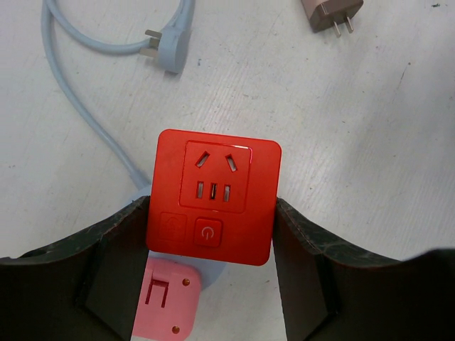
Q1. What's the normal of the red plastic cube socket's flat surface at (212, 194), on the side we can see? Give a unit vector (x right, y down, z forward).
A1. x=-0.01, y=-0.06, z=-1.00

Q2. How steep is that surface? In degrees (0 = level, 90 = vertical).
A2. 3 deg

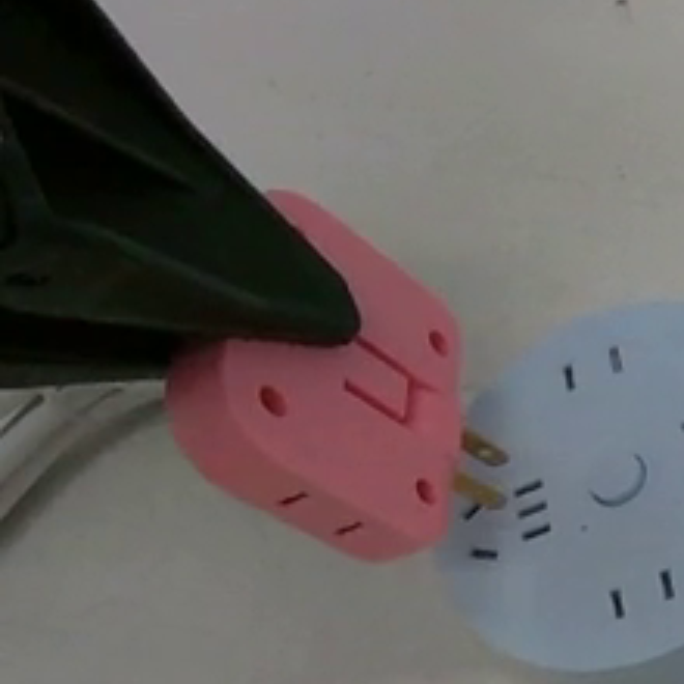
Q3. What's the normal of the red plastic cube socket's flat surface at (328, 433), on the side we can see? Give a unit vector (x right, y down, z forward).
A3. x=0.67, y=-0.37, z=-0.65

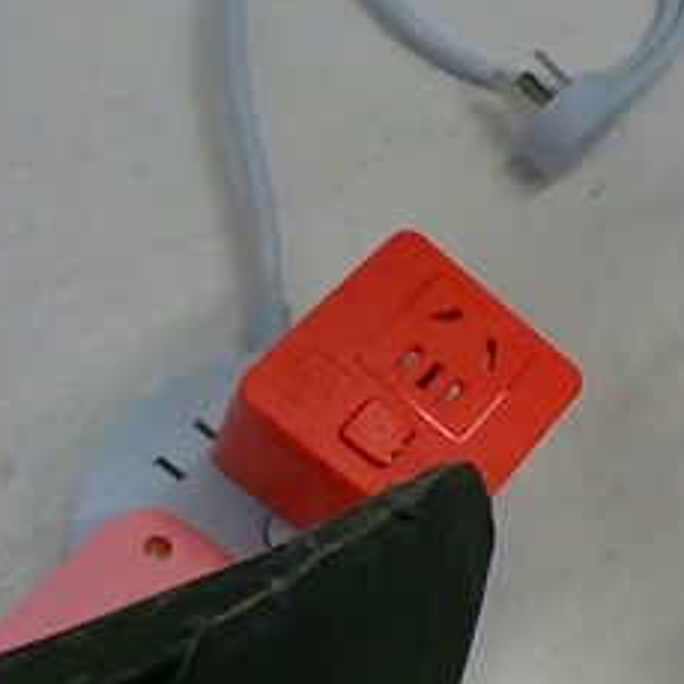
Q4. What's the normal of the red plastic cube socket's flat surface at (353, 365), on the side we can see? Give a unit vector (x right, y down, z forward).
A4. x=0.18, y=-0.33, z=-0.93

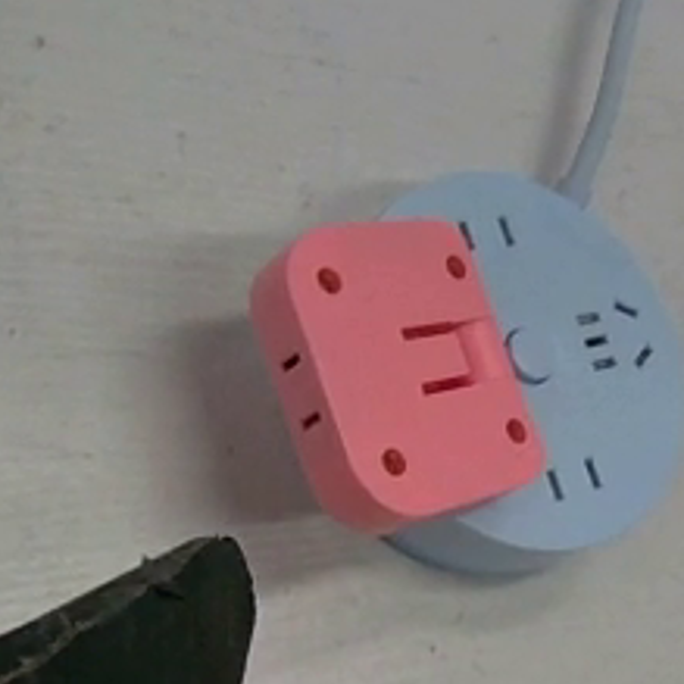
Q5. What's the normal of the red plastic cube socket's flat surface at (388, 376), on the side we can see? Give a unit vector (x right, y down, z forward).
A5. x=0.53, y=-0.36, z=-0.77

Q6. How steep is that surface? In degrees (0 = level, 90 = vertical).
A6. 7 deg

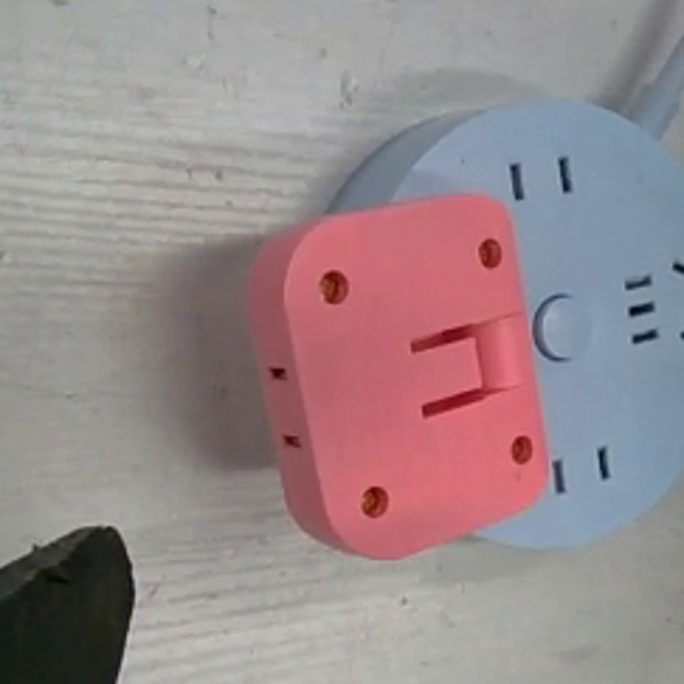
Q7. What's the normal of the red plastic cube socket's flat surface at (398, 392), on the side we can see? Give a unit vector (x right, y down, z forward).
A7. x=0.50, y=0.00, z=-0.87

